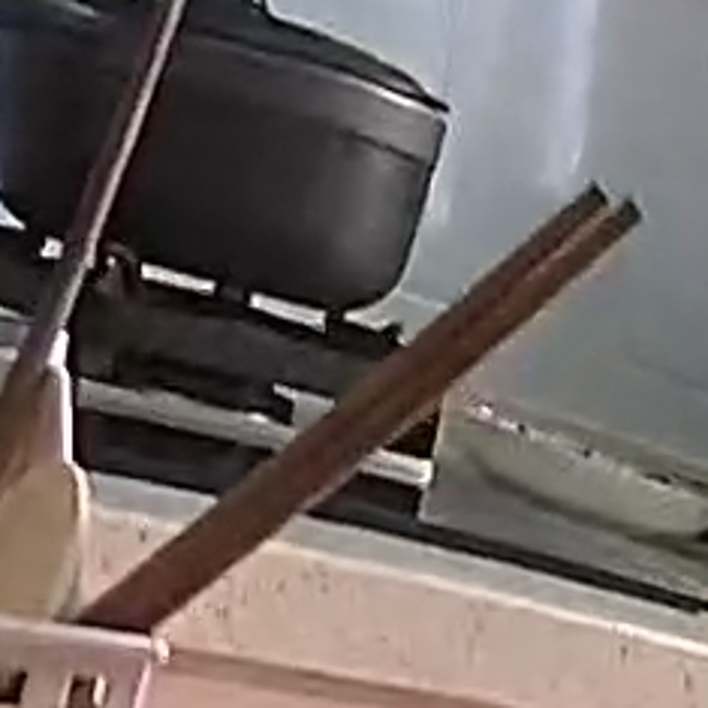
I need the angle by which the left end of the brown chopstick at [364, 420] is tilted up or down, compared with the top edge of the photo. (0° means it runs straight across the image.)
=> down by 40 degrees
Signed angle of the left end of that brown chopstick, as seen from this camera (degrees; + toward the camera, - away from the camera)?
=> -10
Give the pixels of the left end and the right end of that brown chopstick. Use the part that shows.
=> [91, 642] and [625, 195]
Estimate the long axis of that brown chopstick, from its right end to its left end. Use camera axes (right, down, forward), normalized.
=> [-0.77, 0.63, 0.15]
